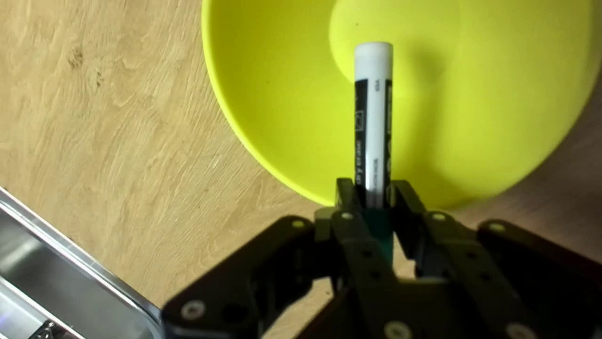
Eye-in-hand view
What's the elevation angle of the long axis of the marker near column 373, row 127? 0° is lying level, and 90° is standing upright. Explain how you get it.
Ends: upper column 374, row 42; lower column 372, row 207
Axis, lower to upper (right, down, forward): x=-0.01, y=-1.00, z=-0.09
Up: x=-0.35, y=0.55, z=-0.76
Result: 28 deg
